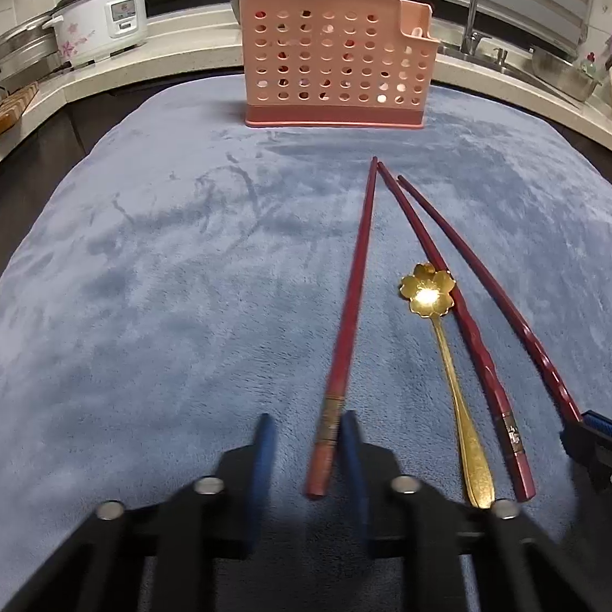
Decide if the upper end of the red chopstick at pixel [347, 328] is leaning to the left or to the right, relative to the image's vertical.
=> To the right.
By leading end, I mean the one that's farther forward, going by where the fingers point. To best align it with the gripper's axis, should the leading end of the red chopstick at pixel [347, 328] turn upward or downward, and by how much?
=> Turn it downward by 42°.
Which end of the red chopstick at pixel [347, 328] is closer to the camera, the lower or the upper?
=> The lower end.
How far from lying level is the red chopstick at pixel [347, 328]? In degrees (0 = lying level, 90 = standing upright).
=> 1°.
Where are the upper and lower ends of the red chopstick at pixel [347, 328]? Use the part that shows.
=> [374, 156] and [313, 498]
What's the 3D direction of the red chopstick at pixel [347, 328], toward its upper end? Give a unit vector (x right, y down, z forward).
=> (0.22, -0.77, 0.60)
